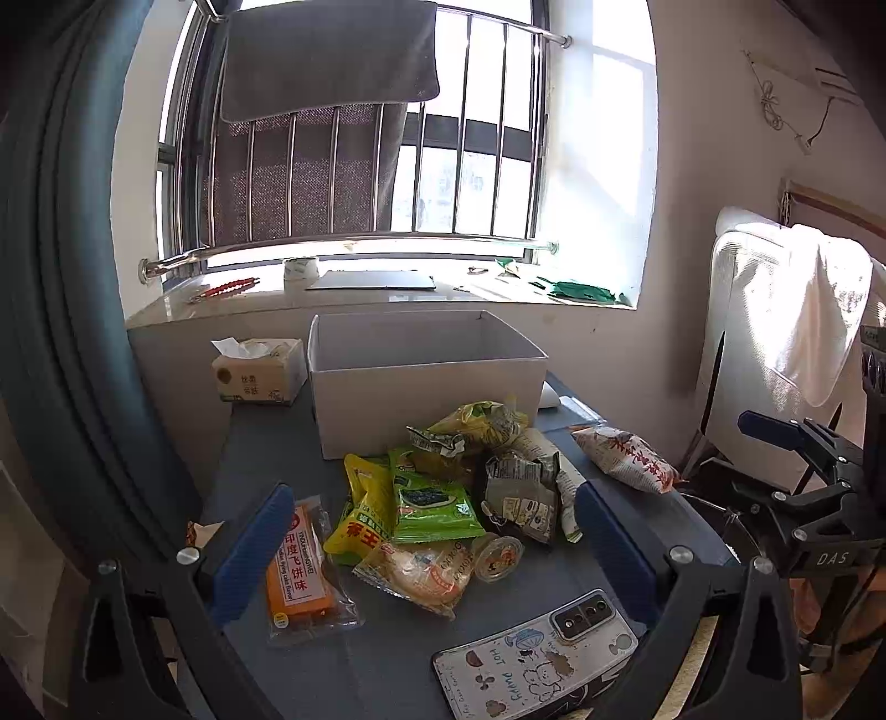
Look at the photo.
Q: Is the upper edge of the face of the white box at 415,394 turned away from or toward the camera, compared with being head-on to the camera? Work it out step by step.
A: Normal (right, down, forward): (0.30, 0.42, -0.86)
Result: toward
